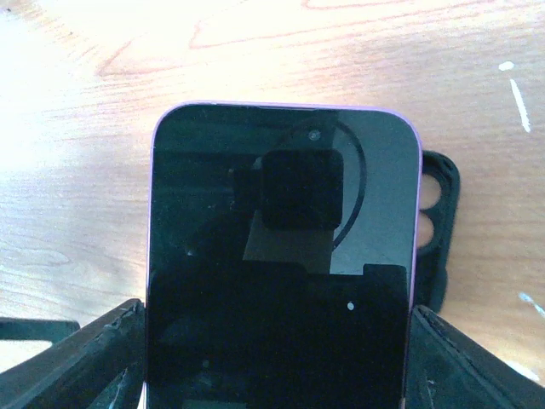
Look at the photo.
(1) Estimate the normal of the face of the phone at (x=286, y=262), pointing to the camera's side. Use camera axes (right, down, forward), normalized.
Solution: [-0.05, 0.00, -1.00]
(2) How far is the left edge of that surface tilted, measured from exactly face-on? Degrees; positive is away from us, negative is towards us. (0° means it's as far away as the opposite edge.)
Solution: 0
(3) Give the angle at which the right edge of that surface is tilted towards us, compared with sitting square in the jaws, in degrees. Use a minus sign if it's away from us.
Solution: 1
